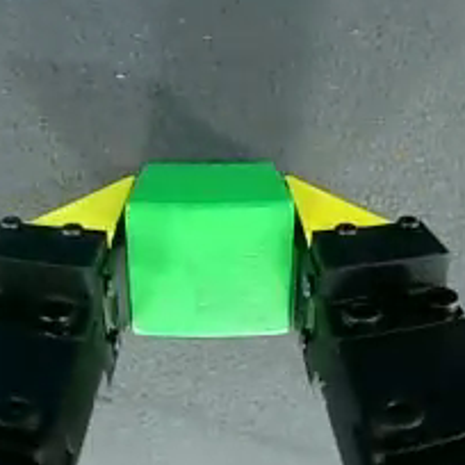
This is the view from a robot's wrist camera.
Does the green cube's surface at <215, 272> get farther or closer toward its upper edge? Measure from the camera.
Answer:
closer
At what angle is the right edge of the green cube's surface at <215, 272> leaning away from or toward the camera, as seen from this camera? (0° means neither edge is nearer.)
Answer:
away from the camera by 2°
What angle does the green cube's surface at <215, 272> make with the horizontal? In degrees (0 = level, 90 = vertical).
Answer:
1°
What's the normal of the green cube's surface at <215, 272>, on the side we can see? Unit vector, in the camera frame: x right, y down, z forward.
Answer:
[0.06, 0.41, -0.91]
